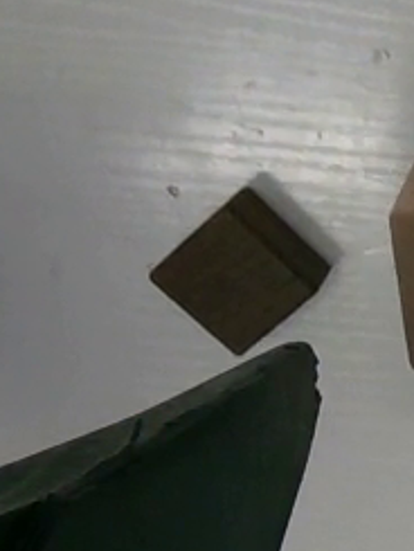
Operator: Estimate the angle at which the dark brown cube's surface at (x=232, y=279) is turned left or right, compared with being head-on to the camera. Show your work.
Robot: Normal (right, down, forward): x=-0.34, y=0.40, z=-0.85
Result: left by 21 degrees
